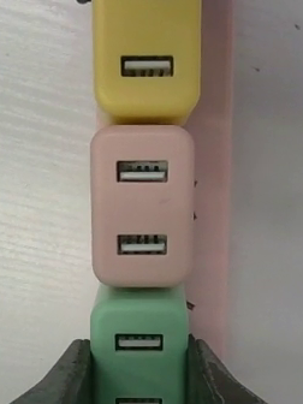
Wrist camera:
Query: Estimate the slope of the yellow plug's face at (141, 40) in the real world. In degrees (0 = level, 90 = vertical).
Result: 2 deg
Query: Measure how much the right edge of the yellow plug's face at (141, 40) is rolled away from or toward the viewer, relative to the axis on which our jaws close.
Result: 0 deg
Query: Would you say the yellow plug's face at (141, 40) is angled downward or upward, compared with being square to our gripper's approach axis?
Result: Up
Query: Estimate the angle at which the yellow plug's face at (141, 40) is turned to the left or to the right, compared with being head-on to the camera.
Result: 0 deg
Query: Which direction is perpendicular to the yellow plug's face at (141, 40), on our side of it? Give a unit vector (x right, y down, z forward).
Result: [0.02, 0.07, -1.00]
